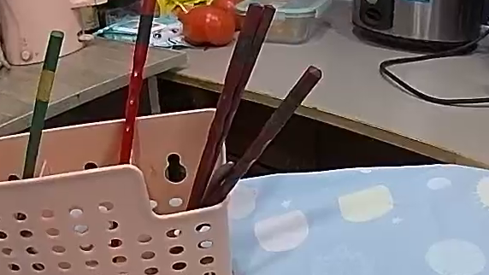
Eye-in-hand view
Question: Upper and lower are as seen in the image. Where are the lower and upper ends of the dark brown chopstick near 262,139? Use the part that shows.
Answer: 204,208 and 320,70

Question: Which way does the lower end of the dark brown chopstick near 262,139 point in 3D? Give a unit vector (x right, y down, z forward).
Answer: [-0.47, 0.60, 0.65]

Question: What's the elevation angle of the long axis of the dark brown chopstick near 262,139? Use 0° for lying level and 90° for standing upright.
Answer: 51°

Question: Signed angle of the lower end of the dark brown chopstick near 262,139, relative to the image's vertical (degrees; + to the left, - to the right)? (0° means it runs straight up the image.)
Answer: 40

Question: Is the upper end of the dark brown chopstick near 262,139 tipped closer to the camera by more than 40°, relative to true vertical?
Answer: Nope

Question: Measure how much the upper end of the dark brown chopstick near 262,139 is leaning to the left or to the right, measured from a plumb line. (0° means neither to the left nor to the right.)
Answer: 34° right

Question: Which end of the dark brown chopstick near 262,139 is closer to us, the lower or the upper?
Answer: Upper

